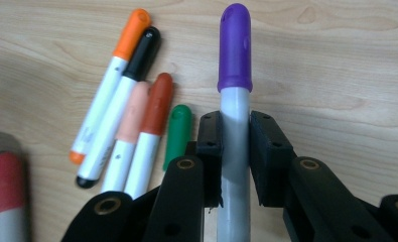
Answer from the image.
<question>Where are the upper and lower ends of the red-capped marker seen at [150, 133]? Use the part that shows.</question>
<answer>[167, 73] and [132, 198]</answer>
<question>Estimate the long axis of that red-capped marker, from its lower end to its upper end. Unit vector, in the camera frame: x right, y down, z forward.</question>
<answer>[0.24, -0.96, 0.14]</answer>
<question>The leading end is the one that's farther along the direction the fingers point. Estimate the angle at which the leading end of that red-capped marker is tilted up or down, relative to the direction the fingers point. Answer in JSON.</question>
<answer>{"direction": "up", "degrees": 63}</answer>
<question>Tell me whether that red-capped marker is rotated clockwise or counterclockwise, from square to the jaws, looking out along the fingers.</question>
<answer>Clockwise.</answer>
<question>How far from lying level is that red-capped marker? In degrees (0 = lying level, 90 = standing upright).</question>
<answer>0 degrees.</answer>
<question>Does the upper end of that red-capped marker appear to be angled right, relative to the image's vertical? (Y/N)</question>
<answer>Y</answer>
